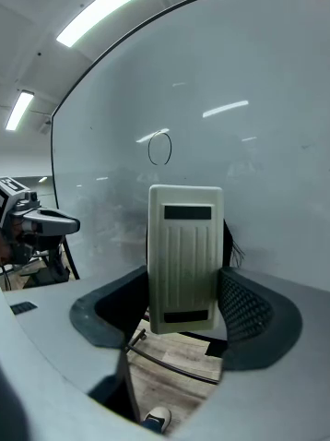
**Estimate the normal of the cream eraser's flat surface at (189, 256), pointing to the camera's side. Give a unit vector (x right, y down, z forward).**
[0.04, 0.01, -1.00]

